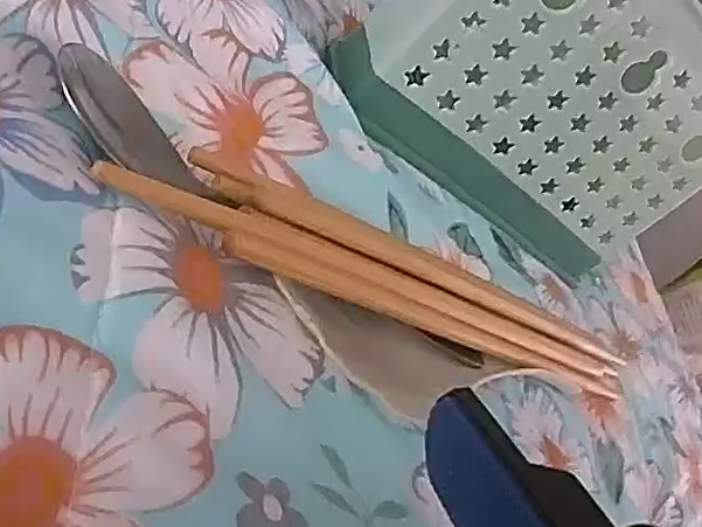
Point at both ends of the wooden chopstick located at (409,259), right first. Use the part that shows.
(624,362) and (188,159)
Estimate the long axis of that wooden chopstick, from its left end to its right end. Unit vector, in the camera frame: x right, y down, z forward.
[0.71, 0.30, 0.64]
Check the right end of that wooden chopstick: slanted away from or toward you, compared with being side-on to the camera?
away
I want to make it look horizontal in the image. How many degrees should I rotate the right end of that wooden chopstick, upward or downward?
turn it up by 25 degrees
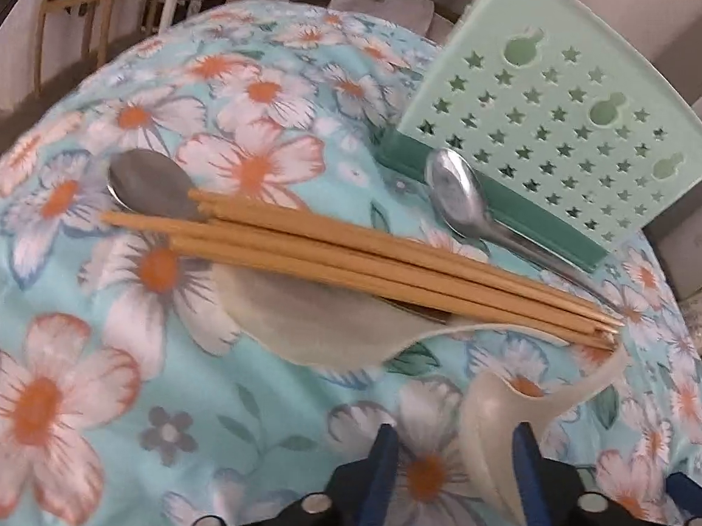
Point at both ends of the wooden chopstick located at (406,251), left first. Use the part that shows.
(187,199) and (622,322)
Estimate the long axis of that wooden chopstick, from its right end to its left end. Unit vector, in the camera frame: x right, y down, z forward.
[-0.95, -0.24, -0.22]
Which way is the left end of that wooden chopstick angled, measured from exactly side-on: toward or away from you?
toward
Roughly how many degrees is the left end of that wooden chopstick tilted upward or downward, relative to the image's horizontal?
up by 16 degrees
